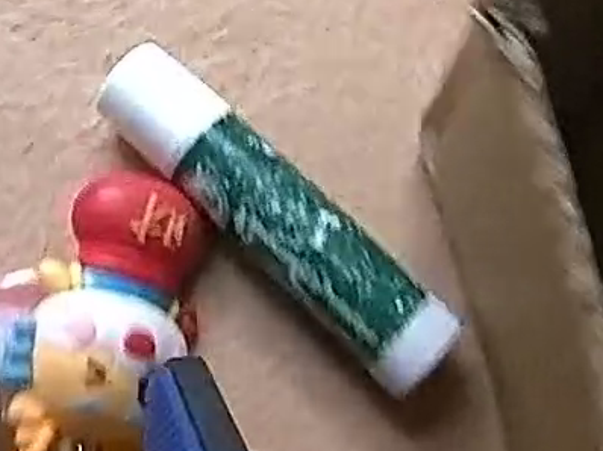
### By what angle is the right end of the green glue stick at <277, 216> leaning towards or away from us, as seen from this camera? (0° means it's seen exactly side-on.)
Towards by 8 degrees

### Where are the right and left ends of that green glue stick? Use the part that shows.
<432, 371> and <117, 64>

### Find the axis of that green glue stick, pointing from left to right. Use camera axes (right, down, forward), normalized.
x=0.72, y=0.69, z=-0.10

